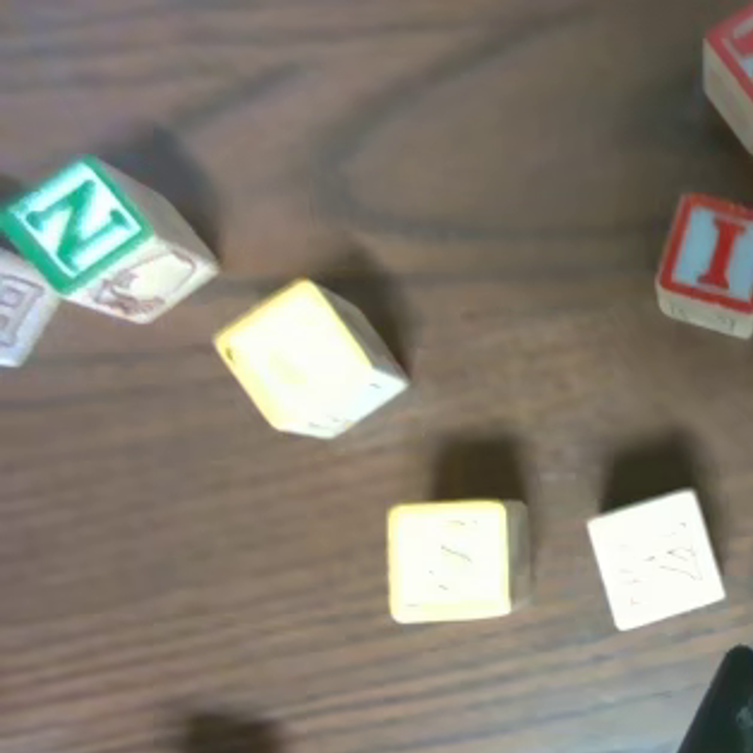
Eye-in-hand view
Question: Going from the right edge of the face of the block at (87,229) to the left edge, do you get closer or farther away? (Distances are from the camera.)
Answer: Farther away

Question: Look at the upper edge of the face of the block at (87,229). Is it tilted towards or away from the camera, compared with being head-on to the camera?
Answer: Away from the camera

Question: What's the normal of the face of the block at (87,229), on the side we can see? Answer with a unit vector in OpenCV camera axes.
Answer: x=-0.35, y=-0.17, z=-0.92

